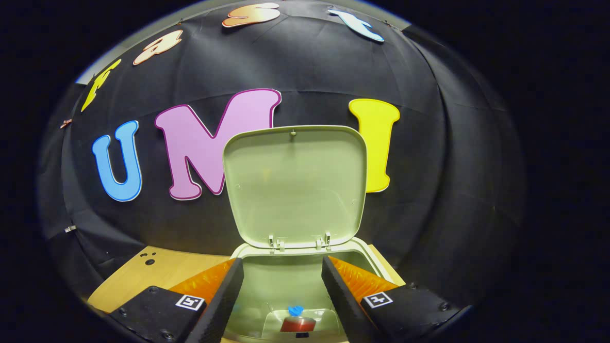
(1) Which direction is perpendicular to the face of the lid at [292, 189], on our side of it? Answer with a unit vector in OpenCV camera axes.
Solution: [0.07, 0.17, -0.98]
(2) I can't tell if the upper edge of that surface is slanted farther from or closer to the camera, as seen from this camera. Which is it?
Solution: Closer to the camera.
